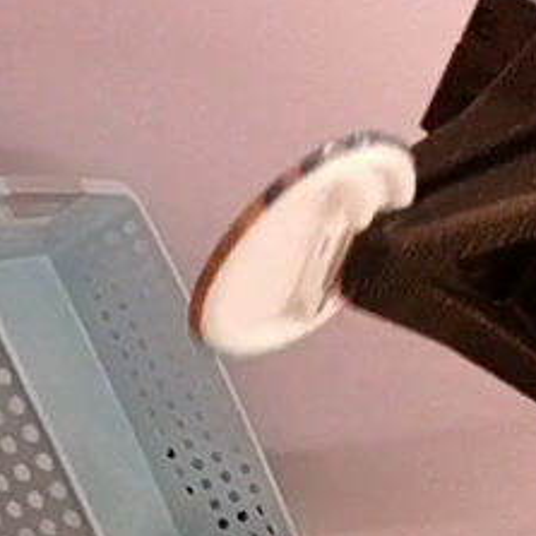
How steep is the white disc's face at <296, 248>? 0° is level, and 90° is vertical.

65 degrees

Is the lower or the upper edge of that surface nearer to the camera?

Upper

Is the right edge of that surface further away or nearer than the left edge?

Further away

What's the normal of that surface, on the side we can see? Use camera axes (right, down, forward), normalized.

x=0.62, y=0.58, z=-0.53

